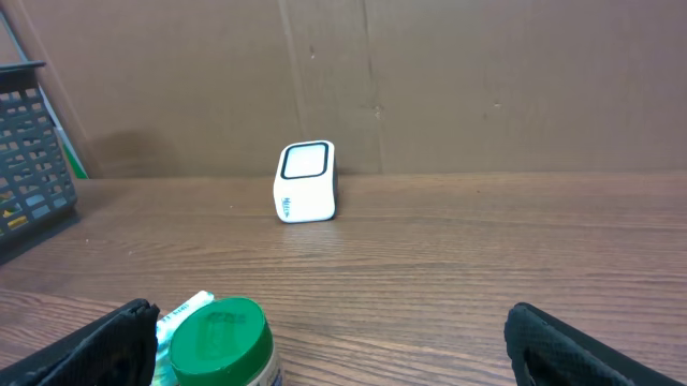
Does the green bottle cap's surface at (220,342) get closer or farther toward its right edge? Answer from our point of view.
Closer.
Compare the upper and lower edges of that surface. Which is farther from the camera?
Upper.
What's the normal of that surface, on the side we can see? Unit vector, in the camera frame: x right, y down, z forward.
x=-0.13, y=-0.89, z=-0.43
